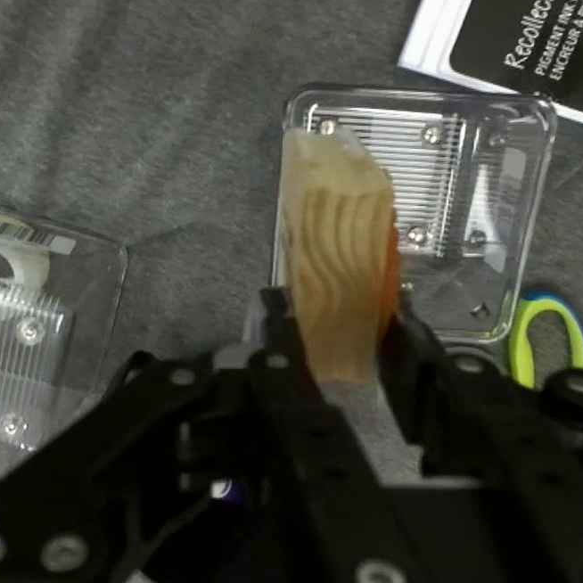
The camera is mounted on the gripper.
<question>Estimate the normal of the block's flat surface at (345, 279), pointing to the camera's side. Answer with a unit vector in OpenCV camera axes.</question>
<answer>x=0.12, y=0.29, z=-0.95</answer>
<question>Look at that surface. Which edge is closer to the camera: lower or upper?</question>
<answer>the upper edge</answer>
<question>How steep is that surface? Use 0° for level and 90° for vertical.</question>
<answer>7 deg</answer>
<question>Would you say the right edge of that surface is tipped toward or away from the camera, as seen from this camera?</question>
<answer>away from the camera</answer>
